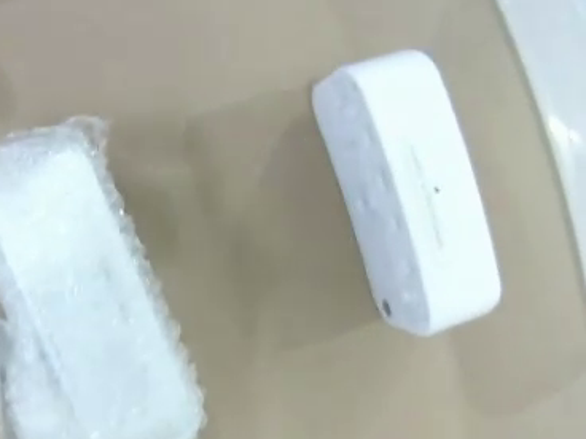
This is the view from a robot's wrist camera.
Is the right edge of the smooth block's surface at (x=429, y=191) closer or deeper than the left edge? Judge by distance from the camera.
Deeper.

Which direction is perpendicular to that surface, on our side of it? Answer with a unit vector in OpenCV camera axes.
(0.31, -0.04, -0.95)

